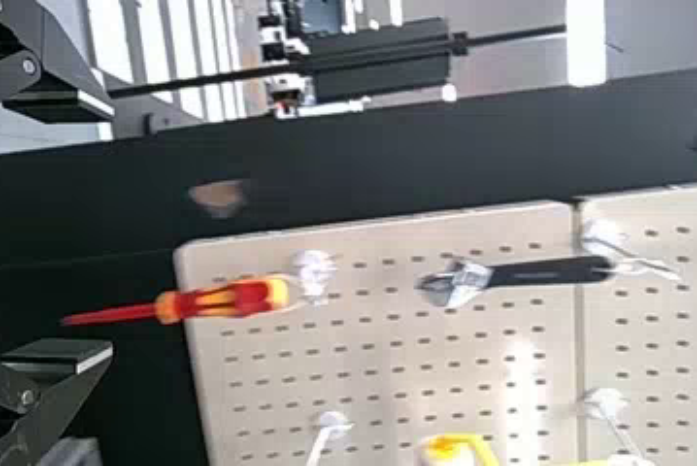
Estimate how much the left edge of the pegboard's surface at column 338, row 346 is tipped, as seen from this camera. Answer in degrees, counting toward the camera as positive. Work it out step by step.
Normal (right, down, forward): x=0.03, y=0.16, z=-0.99
Result: 0

